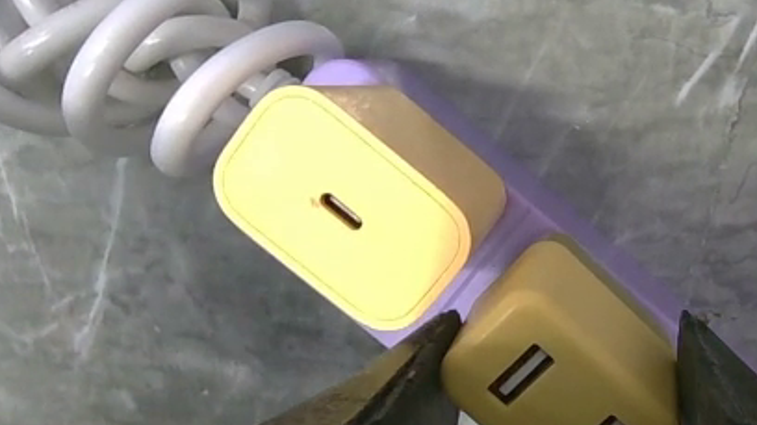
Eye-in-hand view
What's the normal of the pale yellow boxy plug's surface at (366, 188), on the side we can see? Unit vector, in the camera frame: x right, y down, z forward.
[-0.33, 0.20, -0.92]
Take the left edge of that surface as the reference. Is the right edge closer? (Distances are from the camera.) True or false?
true
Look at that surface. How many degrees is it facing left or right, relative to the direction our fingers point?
3° left
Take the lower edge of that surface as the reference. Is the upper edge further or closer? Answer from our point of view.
closer
